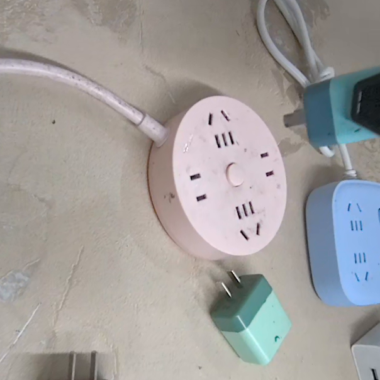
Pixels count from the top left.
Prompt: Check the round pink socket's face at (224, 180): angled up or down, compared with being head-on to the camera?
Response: Up

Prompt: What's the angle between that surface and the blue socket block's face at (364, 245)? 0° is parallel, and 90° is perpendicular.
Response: 1°

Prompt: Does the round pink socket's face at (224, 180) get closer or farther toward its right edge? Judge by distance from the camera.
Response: Farther

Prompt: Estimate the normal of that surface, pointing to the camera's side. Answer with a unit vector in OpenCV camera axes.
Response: (0.59, -0.22, -0.78)

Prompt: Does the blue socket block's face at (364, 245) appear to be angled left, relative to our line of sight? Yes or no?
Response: No

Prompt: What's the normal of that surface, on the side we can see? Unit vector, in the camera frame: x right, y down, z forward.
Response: (0.58, -0.22, -0.79)

